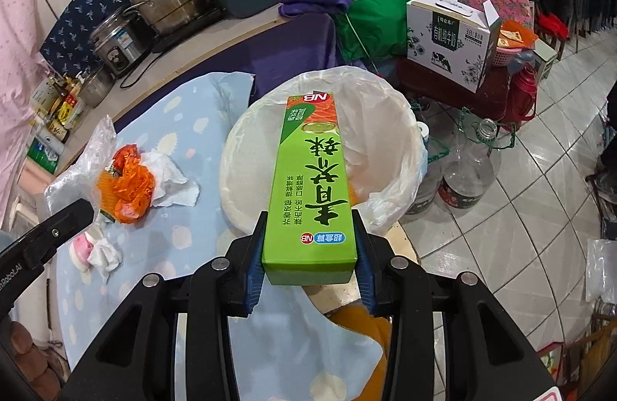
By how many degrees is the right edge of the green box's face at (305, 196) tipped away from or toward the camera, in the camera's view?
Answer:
5 degrees toward the camera
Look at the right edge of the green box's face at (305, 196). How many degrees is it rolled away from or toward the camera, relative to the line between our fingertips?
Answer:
3 degrees toward the camera
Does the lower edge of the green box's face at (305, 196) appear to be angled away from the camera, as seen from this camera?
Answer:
no
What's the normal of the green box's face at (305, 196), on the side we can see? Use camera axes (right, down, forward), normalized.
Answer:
[-0.05, -0.63, -0.78]
